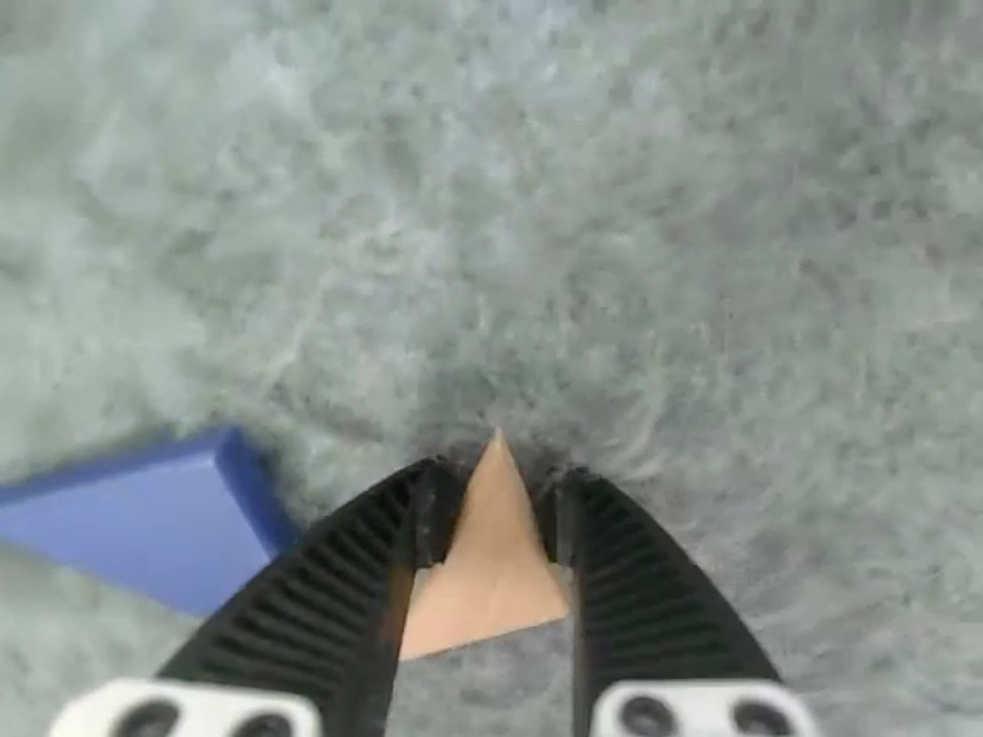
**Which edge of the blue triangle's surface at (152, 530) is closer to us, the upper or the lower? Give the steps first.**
Normal (right, down, forward): x=-0.01, y=0.39, z=-0.92
Result: The upper edge.

